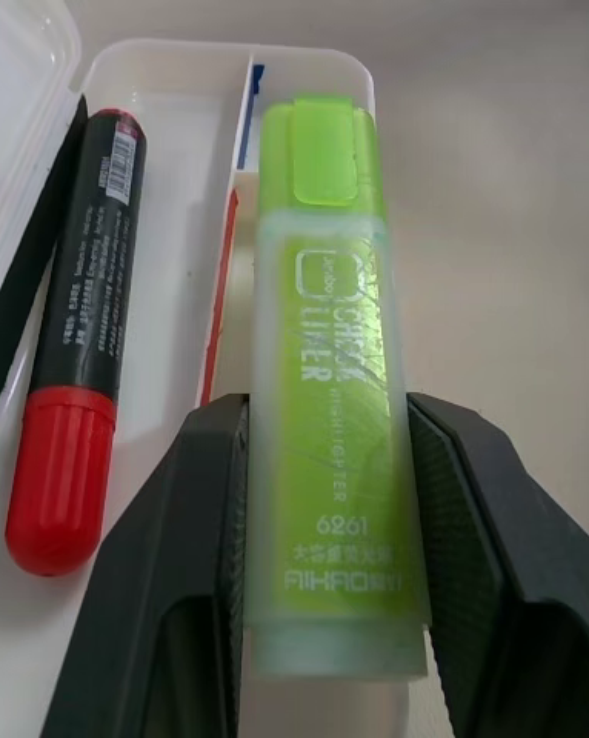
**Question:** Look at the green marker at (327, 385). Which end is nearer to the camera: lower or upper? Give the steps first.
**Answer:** Ends: upper (321, 94); lower (332, 681)
Axis, lower to upper (right, down, forward): (0.01, -0.88, 0.47)
Result: Lower.

